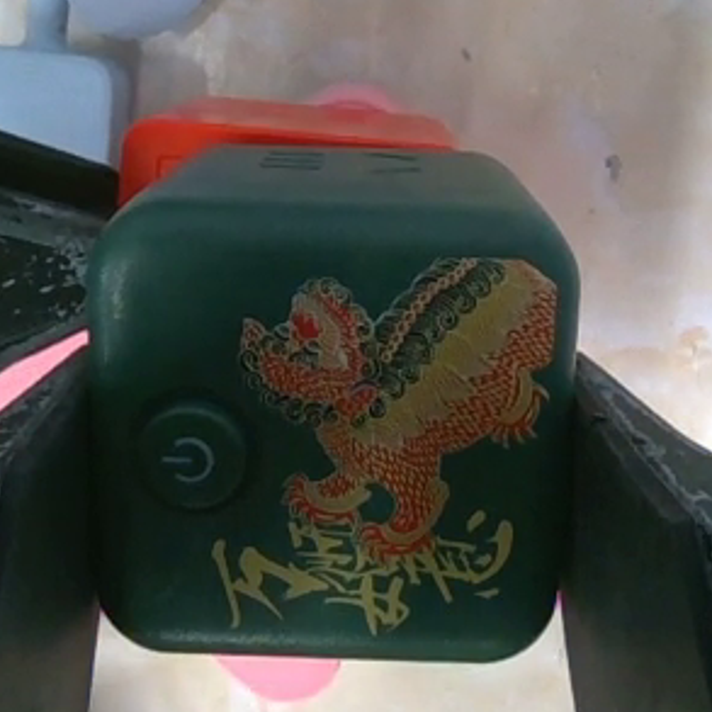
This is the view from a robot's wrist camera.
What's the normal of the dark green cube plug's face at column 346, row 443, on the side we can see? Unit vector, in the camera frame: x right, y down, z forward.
x=0.02, y=0.31, z=-0.95
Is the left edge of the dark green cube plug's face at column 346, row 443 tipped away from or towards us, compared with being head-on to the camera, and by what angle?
Towards by 1°.
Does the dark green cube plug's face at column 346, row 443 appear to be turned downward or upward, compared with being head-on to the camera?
Down.
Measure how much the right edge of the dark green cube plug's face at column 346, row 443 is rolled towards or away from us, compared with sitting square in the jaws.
Away by 1°.
